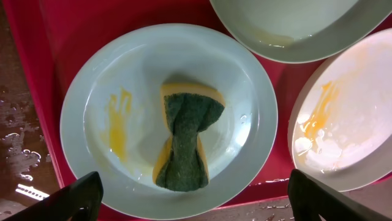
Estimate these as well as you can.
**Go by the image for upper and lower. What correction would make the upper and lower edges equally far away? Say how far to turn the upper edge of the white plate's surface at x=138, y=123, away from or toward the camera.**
turn it 25 deg away from the camera

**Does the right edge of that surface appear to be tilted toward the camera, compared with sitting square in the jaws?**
no

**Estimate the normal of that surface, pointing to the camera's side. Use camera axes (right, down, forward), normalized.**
[0.18, 0.36, -0.91]

